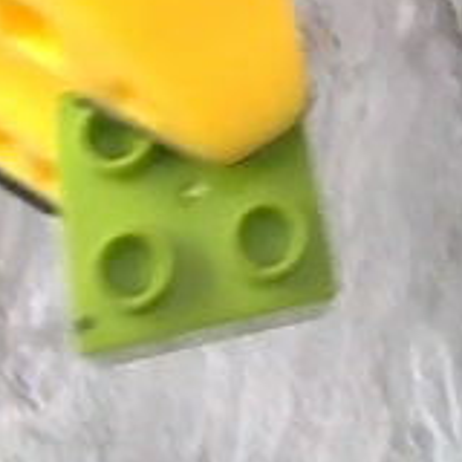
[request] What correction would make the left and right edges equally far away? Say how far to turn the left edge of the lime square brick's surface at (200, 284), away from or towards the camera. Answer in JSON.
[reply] {"turn": "towards", "degrees": 1}
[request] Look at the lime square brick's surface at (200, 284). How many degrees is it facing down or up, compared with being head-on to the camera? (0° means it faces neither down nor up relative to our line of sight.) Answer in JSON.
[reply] {"direction": "down", "degrees": 2}
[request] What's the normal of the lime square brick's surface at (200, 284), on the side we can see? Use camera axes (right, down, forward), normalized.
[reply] [0.00, 0.00, -1.00]
